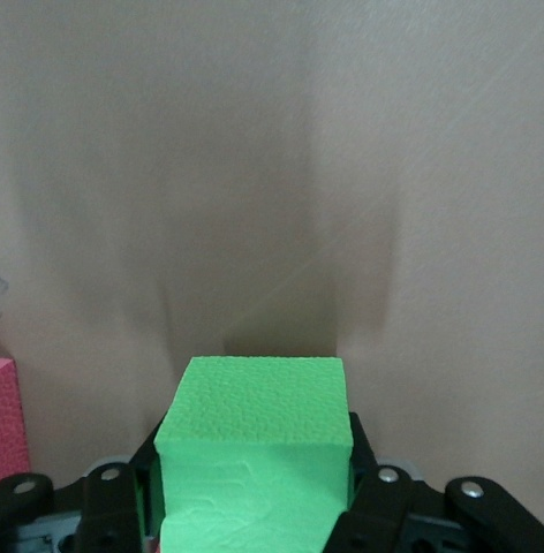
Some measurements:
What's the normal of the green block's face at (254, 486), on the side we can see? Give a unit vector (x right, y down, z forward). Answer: x=-0.03, y=0.23, z=-0.97
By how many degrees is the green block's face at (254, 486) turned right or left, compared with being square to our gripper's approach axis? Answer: 1° right
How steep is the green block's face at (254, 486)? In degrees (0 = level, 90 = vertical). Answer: 3°
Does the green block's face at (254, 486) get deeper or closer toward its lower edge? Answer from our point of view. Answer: deeper
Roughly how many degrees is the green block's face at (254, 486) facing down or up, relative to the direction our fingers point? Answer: 9° down
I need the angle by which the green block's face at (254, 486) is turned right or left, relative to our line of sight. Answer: 4° left
